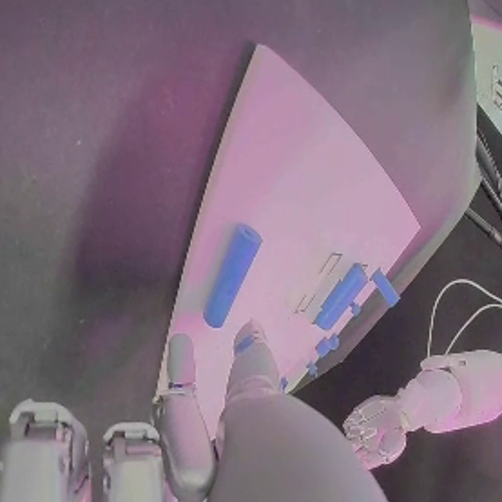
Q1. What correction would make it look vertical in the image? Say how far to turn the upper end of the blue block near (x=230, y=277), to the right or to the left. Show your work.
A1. Ends: upper (x=252, y=228); lower (x=210, y=325)
Result: Turn it to the left by 23°

